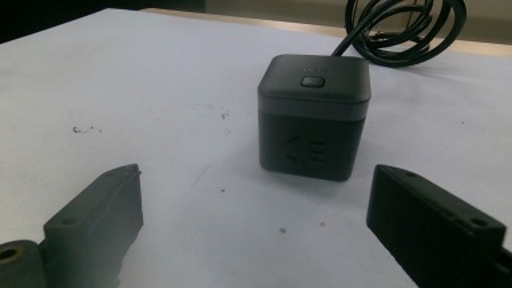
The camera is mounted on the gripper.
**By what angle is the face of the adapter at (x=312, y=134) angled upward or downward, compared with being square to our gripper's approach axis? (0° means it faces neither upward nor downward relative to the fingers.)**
24 deg downward

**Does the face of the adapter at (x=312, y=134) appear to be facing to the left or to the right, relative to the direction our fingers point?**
to the left

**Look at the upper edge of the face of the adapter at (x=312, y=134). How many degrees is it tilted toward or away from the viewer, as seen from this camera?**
35 deg toward the viewer

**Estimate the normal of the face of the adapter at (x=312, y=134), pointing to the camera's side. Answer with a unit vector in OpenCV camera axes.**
x=-0.24, y=0.59, z=-0.77

